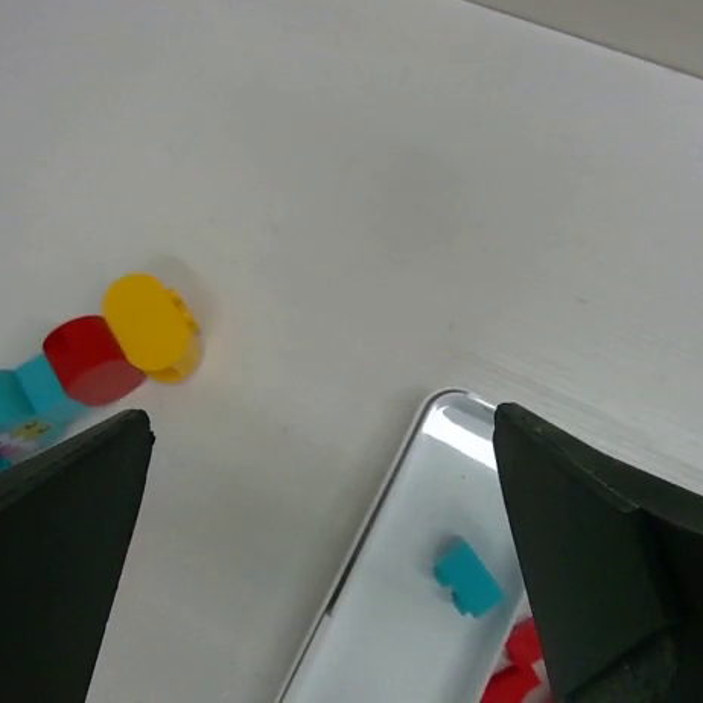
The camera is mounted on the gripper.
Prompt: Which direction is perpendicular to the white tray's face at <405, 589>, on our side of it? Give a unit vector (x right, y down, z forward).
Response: (-0.13, -0.20, -0.97)

